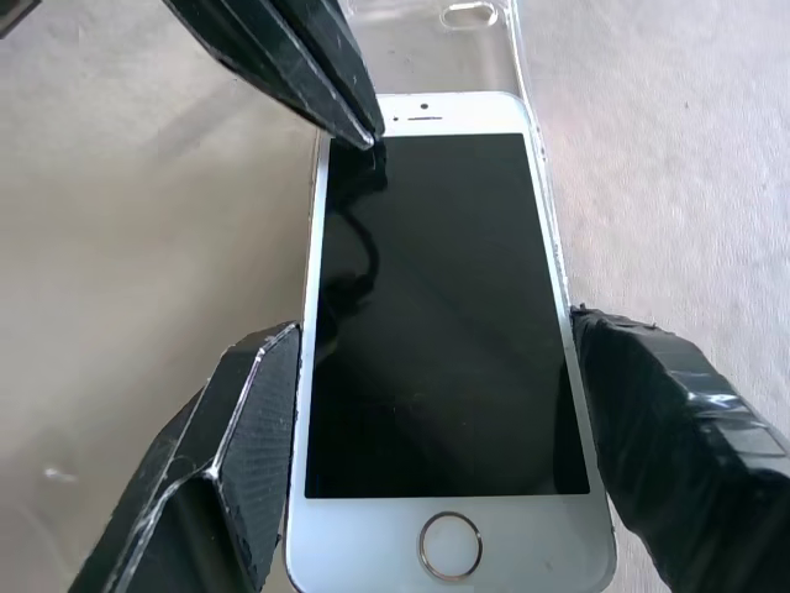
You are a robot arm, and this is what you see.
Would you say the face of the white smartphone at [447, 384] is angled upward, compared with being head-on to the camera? Yes
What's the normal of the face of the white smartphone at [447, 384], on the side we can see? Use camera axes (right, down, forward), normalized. [-0.05, -0.48, -0.87]
